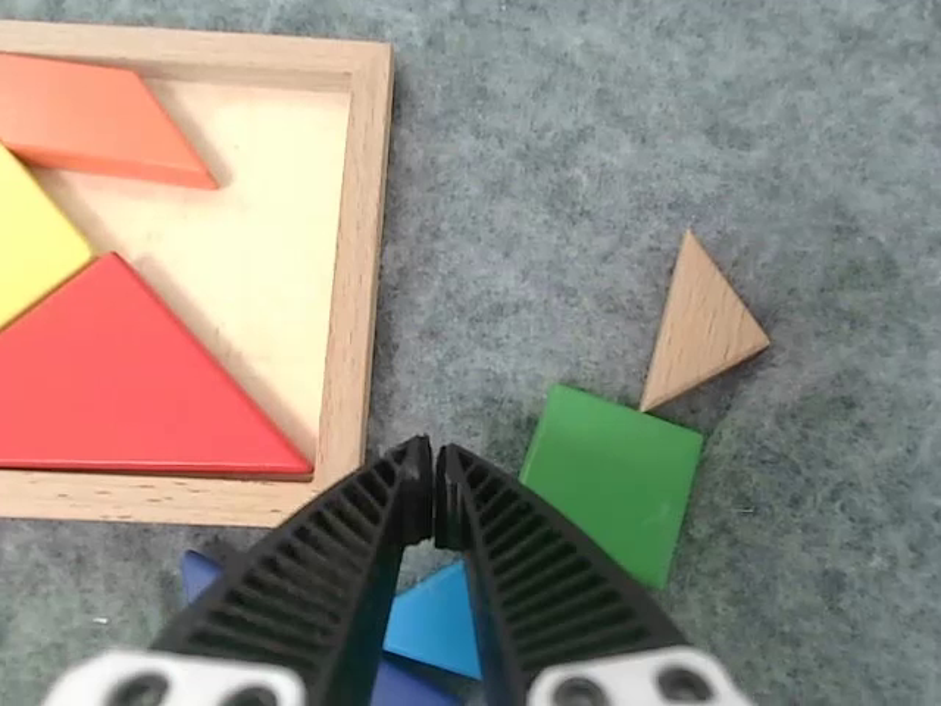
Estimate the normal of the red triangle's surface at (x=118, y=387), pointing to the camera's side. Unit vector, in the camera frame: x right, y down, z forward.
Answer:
(0.07, -0.25, -0.97)
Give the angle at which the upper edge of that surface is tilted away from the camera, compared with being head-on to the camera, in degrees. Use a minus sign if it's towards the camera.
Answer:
13
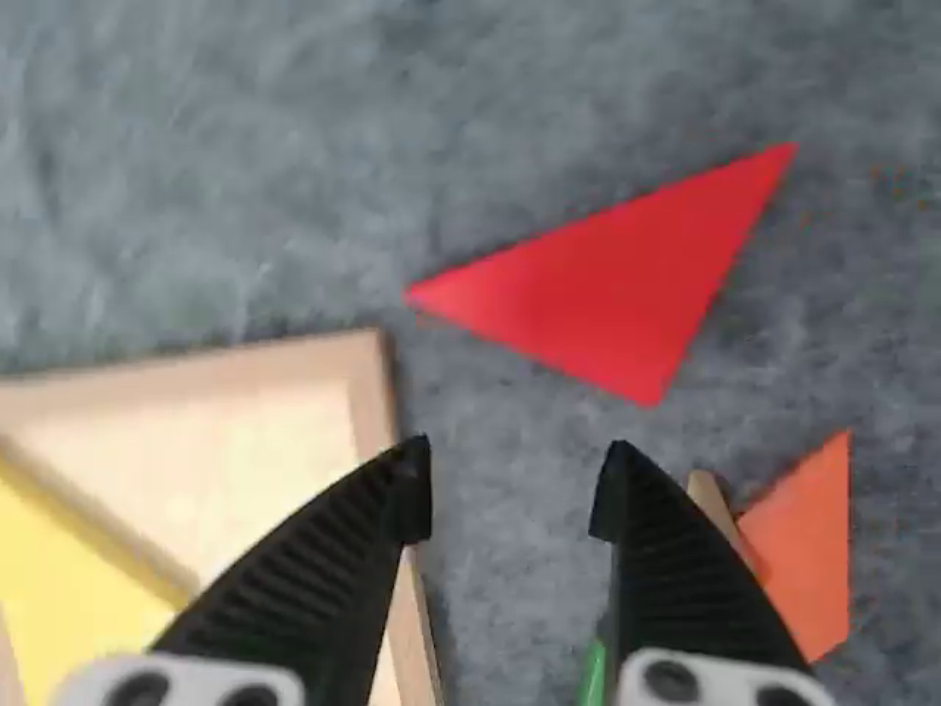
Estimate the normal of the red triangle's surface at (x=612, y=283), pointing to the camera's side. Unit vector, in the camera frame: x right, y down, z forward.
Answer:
(-0.08, 0.16, -0.98)
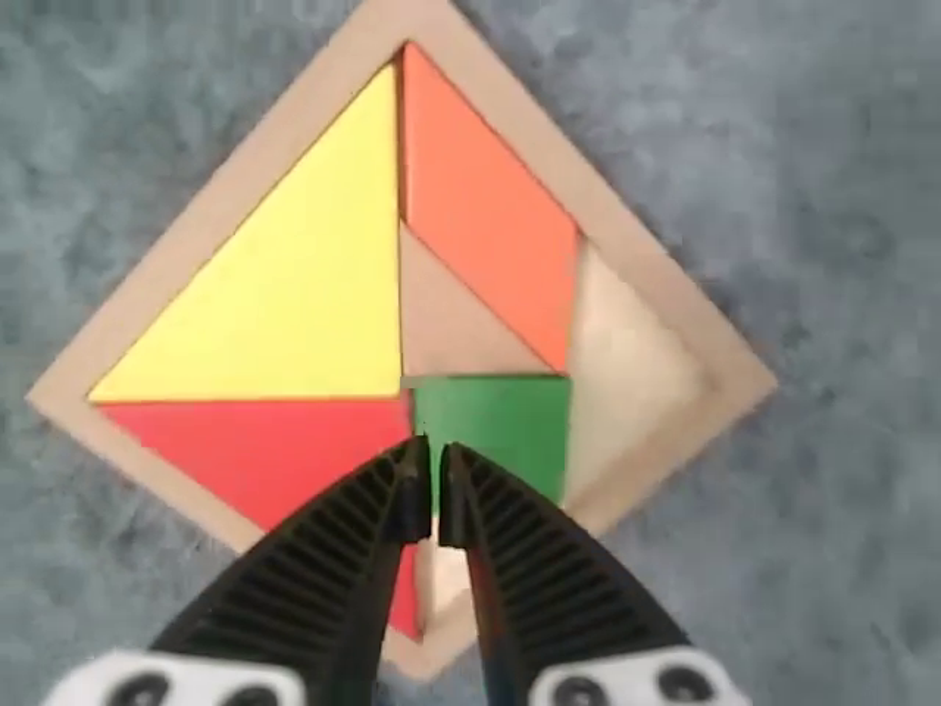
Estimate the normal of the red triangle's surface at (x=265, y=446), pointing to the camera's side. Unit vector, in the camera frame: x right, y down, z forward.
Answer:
(0.06, 0.31, -0.95)
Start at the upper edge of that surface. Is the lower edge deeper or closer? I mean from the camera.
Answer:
deeper
